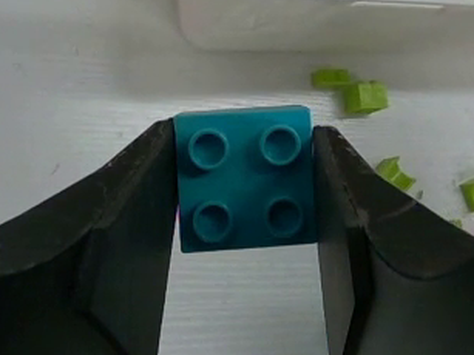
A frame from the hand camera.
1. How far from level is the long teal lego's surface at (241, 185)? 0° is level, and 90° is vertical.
25°
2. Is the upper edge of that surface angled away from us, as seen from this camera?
No
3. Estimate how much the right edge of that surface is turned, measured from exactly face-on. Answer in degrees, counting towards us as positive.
-1
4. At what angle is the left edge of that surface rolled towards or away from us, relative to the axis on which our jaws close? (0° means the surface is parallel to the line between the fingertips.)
Towards by 4°
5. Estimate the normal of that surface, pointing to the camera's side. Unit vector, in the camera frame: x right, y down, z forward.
[0.00, 0.17, -0.99]
